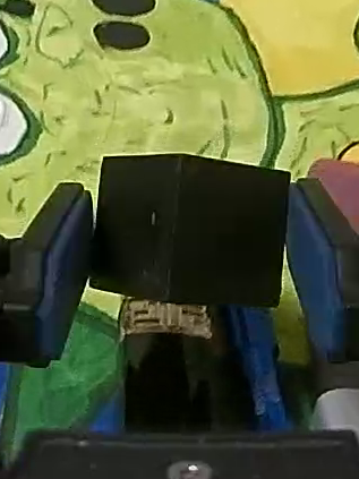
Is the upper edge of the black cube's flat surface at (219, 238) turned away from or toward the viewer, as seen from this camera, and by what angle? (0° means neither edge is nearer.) toward by 3°
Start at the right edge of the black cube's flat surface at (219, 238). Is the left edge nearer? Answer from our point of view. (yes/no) yes
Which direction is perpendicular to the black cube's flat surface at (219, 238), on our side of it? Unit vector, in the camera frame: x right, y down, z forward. [0.40, 0.04, -0.92]
